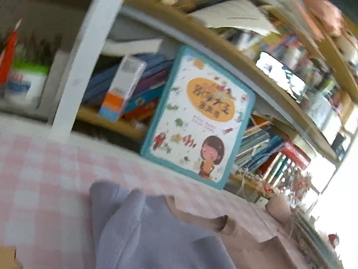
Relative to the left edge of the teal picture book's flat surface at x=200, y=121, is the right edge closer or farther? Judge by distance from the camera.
farther

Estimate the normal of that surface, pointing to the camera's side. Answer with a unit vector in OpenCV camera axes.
[0.46, 0.05, -0.89]

